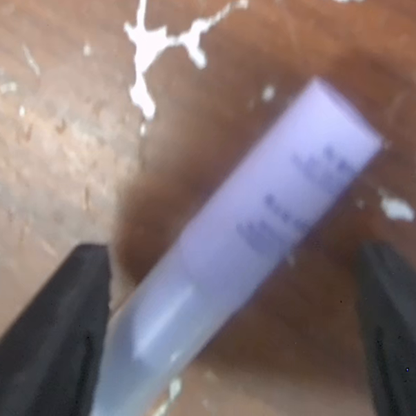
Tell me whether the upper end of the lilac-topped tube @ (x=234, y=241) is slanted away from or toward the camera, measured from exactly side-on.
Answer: toward
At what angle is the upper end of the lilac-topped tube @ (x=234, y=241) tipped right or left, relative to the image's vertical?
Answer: right by 40°
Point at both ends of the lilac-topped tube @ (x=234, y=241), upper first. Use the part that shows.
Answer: (x=349, y=103) and (x=92, y=413)
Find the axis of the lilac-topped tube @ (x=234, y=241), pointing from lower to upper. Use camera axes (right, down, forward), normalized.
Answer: x=0.67, y=-0.69, z=-0.27
